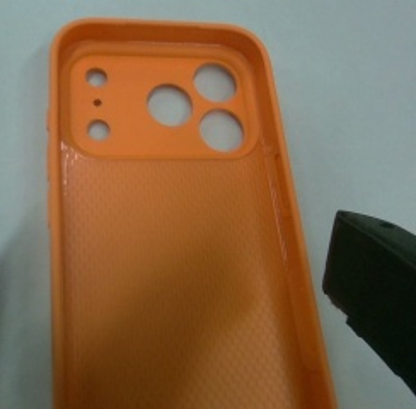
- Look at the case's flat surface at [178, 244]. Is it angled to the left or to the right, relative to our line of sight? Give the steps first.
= Normal (right, down, forward): x=0.33, y=-0.29, z=-0.90
Result: to the right
